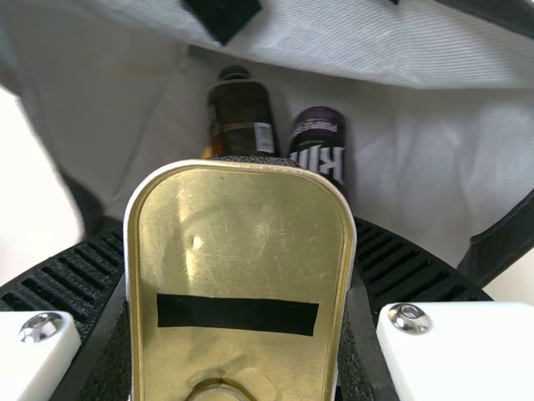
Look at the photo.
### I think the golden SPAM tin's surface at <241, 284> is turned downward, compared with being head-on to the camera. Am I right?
Yes.

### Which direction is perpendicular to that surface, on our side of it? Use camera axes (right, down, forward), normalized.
[0.03, 0.17, -0.99]

